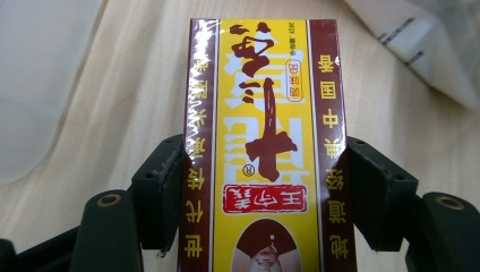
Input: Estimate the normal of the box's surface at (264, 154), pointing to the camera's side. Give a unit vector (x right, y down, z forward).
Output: (-0.01, -0.22, -0.98)
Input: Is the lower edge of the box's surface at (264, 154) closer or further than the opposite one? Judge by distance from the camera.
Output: Closer
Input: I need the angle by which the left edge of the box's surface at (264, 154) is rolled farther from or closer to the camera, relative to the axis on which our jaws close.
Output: 1° farther
